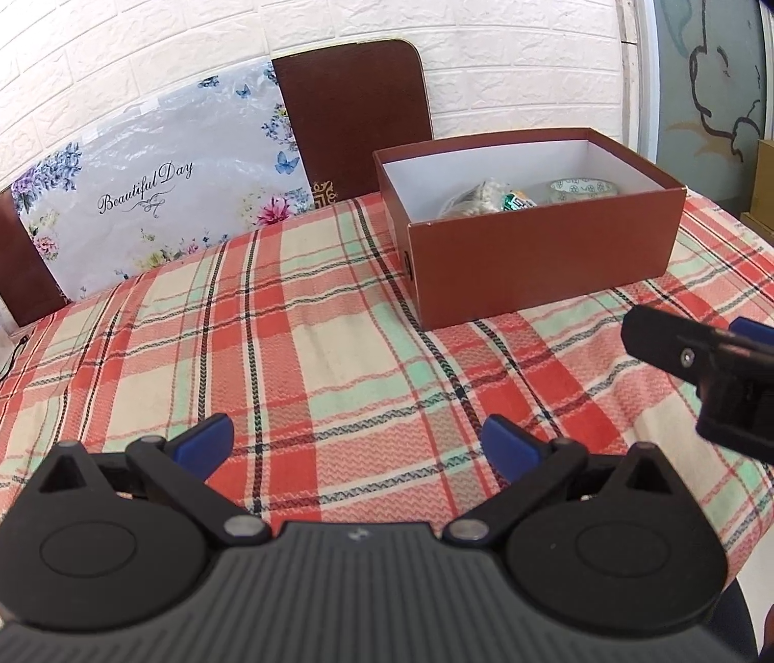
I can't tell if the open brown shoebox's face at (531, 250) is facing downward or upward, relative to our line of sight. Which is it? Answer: down
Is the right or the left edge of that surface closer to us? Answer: left
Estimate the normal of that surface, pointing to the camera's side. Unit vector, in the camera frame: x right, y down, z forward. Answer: (0.16, 0.71, -0.69)
